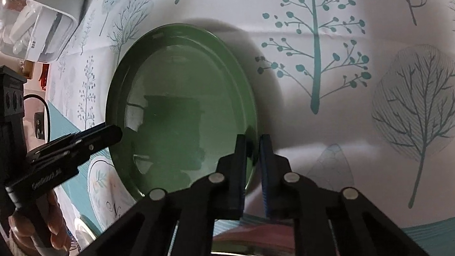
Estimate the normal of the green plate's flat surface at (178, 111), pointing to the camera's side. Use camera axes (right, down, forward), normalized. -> [-0.42, 0.09, -0.90]
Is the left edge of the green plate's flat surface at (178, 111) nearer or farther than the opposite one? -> farther
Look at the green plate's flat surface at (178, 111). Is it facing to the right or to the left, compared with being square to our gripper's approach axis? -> left
